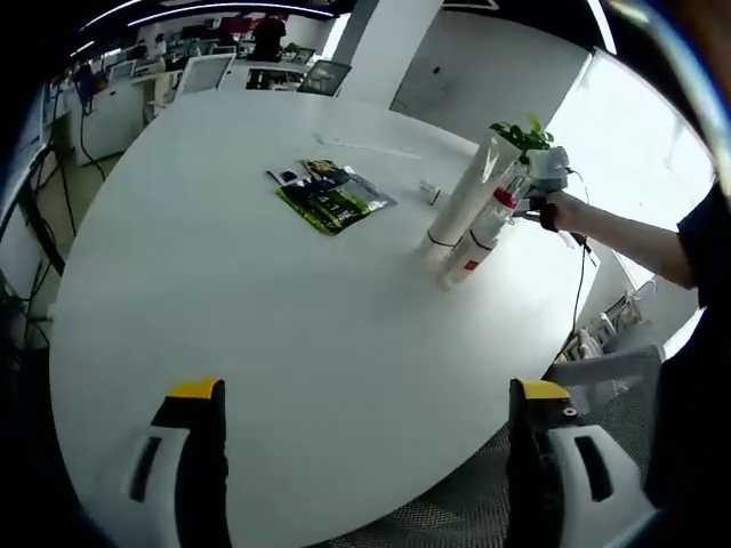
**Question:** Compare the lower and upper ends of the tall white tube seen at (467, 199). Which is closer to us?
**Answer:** upper

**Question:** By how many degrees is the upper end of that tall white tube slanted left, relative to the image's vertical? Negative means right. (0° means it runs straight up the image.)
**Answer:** -33

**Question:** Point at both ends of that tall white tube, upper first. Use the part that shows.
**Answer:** (505, 139) and (427, 259)

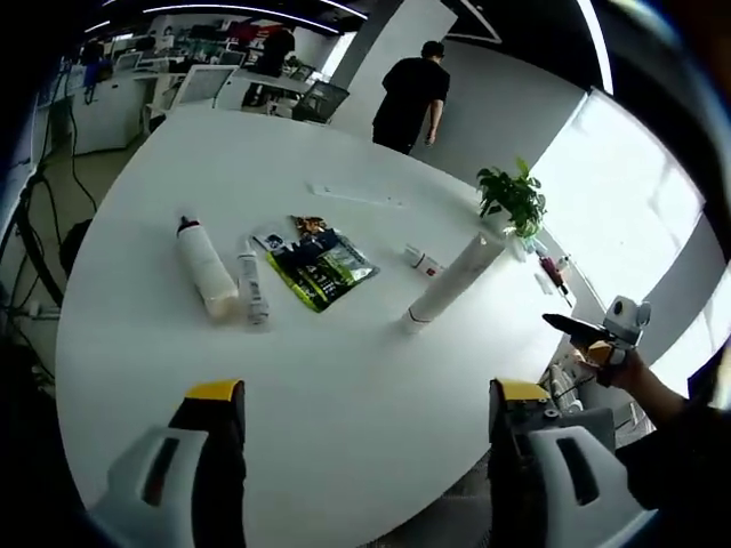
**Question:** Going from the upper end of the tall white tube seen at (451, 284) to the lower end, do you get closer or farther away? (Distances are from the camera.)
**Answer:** farther away

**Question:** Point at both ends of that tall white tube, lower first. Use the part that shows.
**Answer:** (405, 328) and (494, 237)

